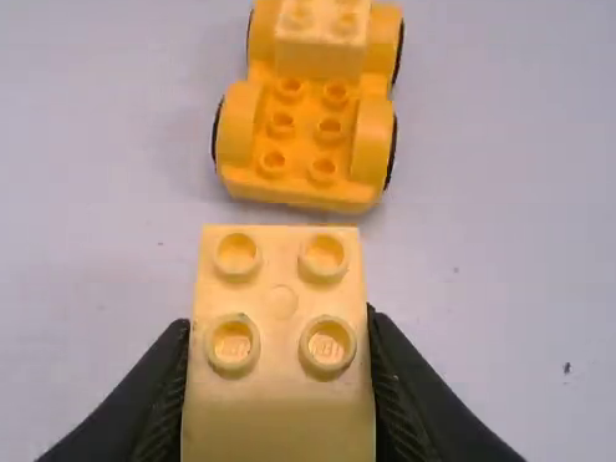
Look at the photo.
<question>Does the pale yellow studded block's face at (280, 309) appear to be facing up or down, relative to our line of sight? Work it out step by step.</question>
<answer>Normal (right, down, forward): x=0.03, y=-0.35, z=-0.93
Result: up</answer>
